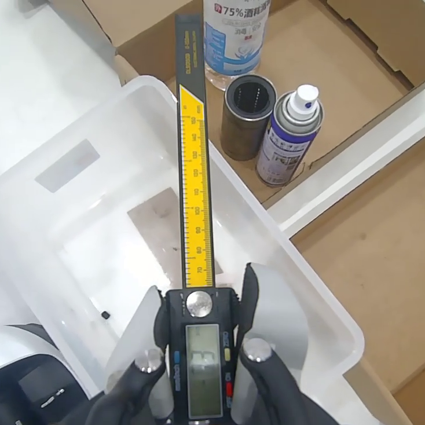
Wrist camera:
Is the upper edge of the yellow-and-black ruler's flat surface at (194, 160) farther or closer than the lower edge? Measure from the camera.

Farther.

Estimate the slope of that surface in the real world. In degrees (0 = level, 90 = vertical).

3 degrees.

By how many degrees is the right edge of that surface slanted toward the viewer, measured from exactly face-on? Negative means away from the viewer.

0

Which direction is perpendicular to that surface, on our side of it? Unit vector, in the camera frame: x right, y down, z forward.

[0.06, -0.40, -0.91]

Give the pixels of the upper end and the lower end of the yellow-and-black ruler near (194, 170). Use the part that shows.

(190, 14) and (198, 287)

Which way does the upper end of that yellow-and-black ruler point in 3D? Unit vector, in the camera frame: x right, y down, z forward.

[-0.04, -0.92, 0.40]

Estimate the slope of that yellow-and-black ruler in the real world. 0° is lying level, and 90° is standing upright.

3 degrees.

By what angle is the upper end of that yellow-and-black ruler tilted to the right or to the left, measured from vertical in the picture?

2 degrees left.

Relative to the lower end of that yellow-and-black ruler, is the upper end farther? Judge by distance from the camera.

Yes.

